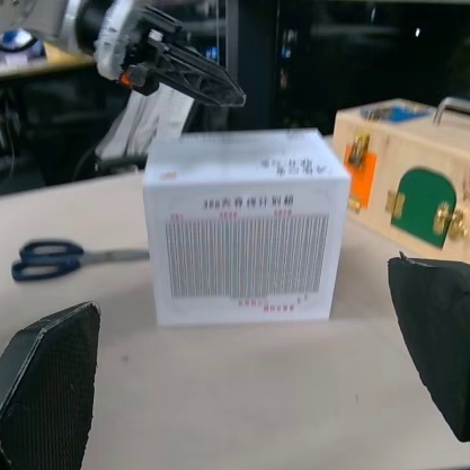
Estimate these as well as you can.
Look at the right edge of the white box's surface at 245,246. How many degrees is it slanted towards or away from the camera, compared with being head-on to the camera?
away from the camera by 4°

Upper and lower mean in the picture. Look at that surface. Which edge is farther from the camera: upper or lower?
the lower edge

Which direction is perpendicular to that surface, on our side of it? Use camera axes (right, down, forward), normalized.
(0.04, 0.41, -0.91)

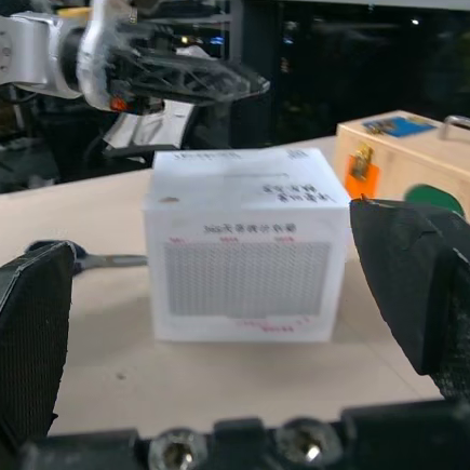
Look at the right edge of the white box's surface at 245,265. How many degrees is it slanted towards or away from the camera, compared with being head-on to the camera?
away from the camera by 2°

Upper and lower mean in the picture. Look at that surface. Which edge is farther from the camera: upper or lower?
the lower edge

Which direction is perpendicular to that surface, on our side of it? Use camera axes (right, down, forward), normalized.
(0.01, 0.47, -0.88)

